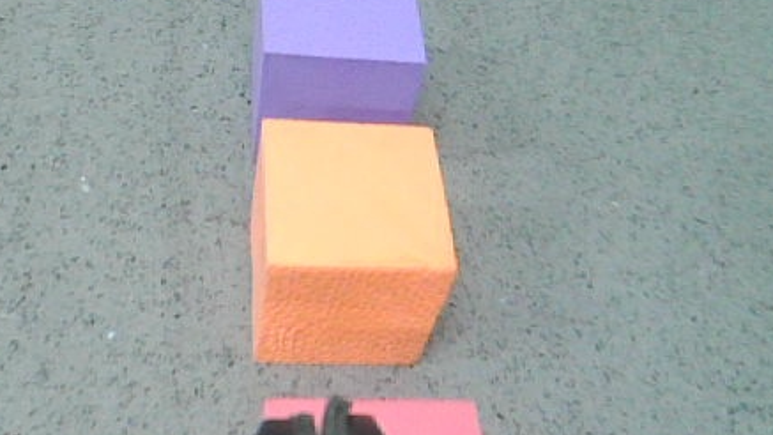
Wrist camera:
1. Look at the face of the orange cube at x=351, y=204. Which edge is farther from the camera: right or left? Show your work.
Normal (right, down, forward): [0.17, -0.62, -0.77]
Result: Right.
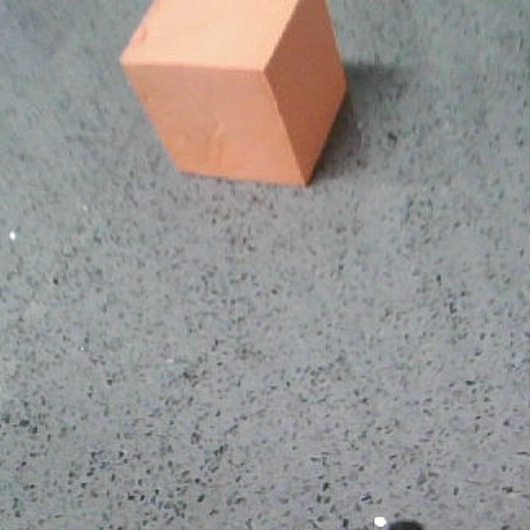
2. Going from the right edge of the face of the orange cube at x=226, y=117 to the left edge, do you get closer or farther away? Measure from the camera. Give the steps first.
Normal (right, down, forward): [-0.35, 0.80, -0.50]
Result: Farther away.
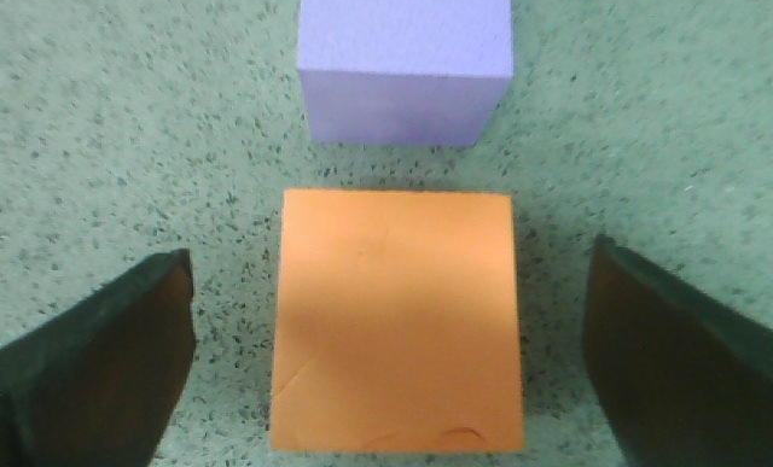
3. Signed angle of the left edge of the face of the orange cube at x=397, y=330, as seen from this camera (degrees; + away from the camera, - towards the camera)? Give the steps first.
Normal (right, down, forward): [0.02, -0.19, -0.98]
Result: -2
